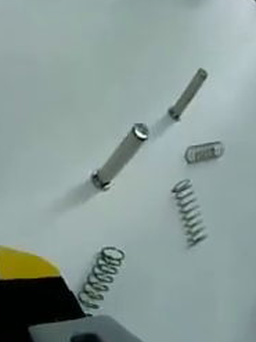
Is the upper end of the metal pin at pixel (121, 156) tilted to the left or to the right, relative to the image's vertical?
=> Right
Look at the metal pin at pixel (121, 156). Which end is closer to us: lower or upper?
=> Upper
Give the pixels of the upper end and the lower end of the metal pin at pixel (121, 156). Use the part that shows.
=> (145, 125) and (95, 185)
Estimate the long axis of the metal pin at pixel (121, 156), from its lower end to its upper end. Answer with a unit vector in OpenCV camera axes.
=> (0.50, -0.50, -0.71)
